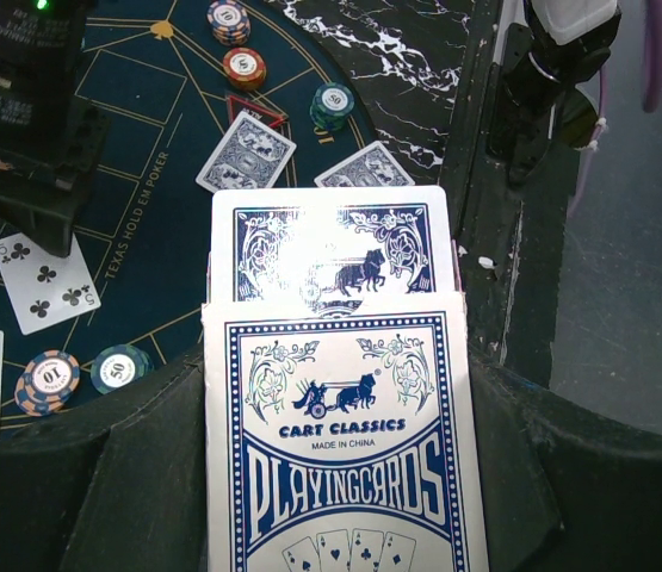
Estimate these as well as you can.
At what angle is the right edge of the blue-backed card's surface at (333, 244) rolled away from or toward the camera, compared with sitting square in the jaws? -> 2 degrees away from the camera
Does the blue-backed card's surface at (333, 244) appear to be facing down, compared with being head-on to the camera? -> no
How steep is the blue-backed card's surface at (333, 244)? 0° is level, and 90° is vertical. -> 9 degrees
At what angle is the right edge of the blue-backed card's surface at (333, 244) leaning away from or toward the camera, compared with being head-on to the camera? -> 1 degree away from the camera
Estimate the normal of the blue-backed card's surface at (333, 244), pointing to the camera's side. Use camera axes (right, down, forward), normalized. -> [0.02, -0.28, -0.96]
